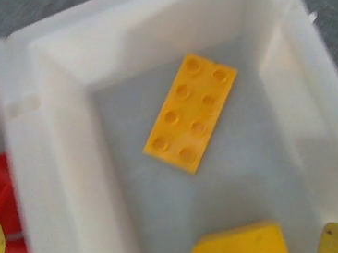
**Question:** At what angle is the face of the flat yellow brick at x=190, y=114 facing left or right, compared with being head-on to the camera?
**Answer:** 2° left

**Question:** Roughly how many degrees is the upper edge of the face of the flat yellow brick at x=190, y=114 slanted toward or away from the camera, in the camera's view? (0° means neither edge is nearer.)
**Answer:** 11° away

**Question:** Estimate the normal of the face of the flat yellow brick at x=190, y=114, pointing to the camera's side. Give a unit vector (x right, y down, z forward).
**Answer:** [-0.09, -0.16, -0.98]

